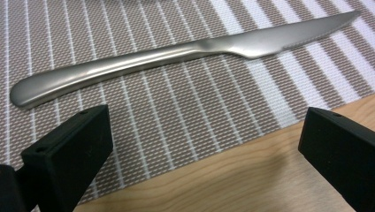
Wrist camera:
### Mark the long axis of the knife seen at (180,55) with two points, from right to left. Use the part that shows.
(359,21) and (5,88)

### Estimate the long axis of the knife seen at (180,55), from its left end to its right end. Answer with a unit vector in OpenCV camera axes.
(0.96, -0.22, 0.14)

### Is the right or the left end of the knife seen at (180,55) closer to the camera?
the left end

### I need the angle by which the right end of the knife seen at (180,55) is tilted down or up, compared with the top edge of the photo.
11 deg up

